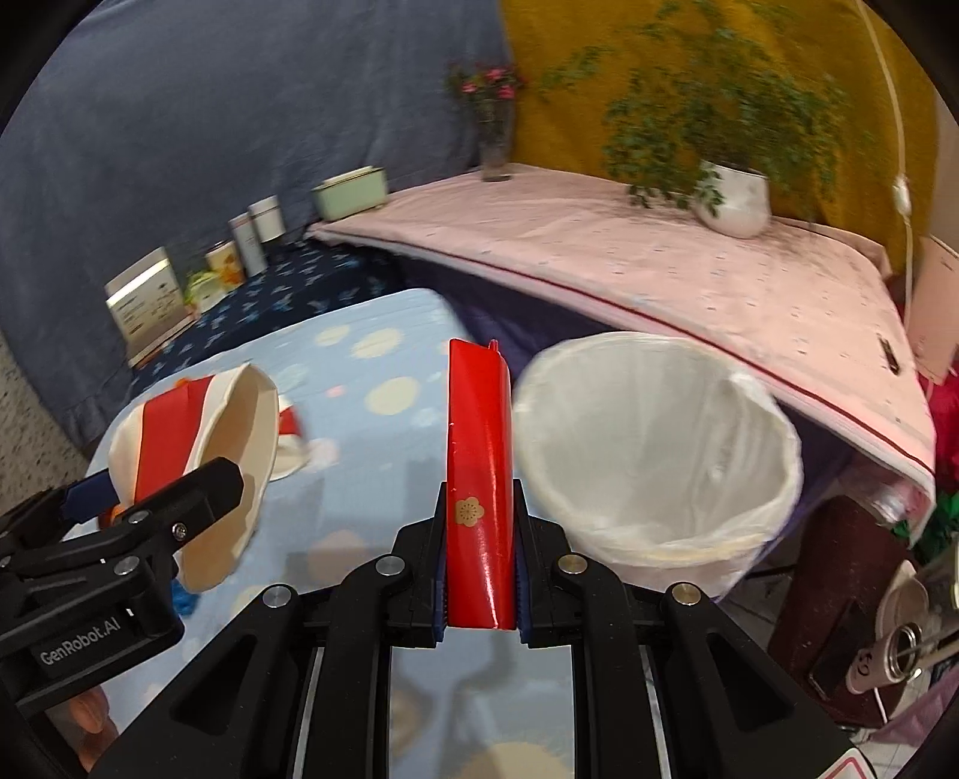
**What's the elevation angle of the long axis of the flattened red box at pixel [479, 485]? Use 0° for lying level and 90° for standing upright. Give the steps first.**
Ends: lower [479, 631]; upper [479, 339]
Axis, upper to lower (right, down, forward): x=0.00, y=0.80, z=-0.60
Up: x=-0.16, y=-0.72, z=-0.68
Result: 9 degrees

